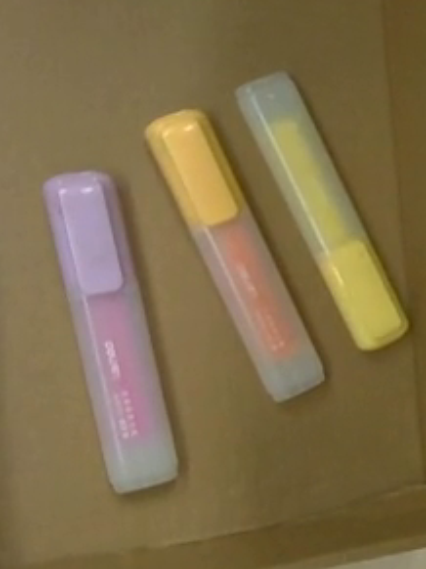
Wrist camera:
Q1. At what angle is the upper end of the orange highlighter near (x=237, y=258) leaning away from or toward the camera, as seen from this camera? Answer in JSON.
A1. {"direction": "away", "degrees": 2}

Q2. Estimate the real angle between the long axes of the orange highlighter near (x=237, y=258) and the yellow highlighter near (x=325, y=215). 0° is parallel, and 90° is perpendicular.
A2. 5°

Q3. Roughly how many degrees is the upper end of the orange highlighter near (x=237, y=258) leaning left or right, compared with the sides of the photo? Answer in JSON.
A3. {"direction": "left", "degrees": 25}

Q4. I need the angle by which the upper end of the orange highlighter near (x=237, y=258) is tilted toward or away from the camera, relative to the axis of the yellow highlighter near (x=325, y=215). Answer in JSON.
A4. {"direction": "toward", "degrees": 5}

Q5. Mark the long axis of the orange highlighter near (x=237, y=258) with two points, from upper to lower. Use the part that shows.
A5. (x=172, y=114) and (x=299, y=393)

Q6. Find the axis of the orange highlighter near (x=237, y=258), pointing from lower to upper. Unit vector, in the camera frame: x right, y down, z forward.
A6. x=-0.39, y=-0.92, z=0.02

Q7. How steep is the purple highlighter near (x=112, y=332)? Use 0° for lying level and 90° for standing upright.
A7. 3°

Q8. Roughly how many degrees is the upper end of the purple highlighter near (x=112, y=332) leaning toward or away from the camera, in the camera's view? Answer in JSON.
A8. {"direction": "away", "degrees": 1}

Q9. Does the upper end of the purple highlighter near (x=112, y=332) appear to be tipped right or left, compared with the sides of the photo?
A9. left

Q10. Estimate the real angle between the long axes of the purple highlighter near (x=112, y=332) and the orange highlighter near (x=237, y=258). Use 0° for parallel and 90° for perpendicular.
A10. 13°

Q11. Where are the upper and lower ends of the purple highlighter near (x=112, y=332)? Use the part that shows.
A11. (x=78, y=173) and (x=145, y=488)

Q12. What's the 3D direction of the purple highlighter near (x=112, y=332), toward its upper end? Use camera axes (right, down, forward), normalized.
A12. x=-0.18, y=-0.98, z=0.05

